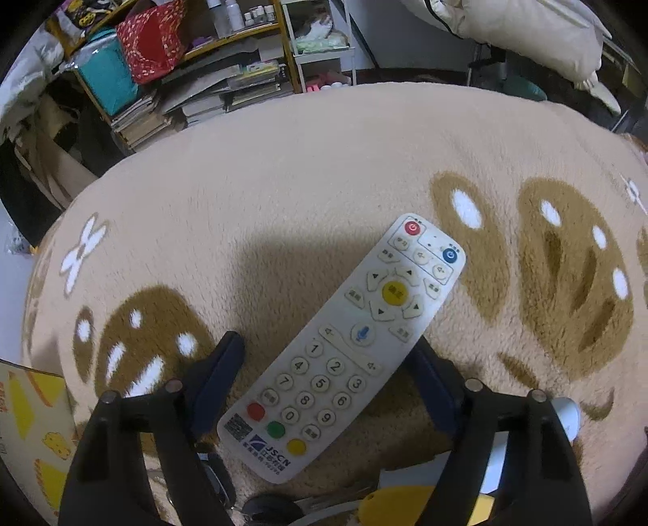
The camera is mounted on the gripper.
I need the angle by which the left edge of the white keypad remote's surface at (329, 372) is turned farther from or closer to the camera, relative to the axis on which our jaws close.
Farther by 5 degrees.
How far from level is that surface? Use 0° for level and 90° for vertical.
4 degrees.
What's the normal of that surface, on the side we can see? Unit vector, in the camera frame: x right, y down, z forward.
[-0.08, -0.38, -0.92]
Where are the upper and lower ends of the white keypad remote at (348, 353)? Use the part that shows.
(445, 233) and (237, 458)
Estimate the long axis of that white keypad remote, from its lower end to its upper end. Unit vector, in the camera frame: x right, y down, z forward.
[0.68, -0.70, 0.22]
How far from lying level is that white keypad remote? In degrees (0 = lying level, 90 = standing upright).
2 degrees.
